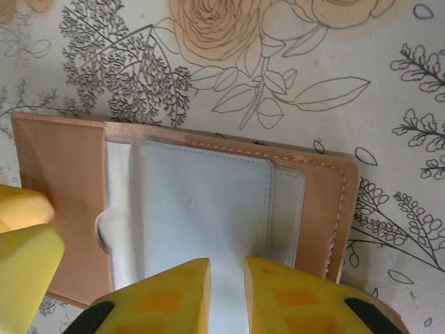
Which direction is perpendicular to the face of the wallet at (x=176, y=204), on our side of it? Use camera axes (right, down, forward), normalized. (-0.44, 0.18, -0.88)
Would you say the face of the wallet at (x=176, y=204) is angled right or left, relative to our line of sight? Left
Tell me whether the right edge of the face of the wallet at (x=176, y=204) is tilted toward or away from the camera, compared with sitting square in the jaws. Toward the camera
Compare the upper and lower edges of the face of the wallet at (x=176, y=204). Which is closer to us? The upper edge
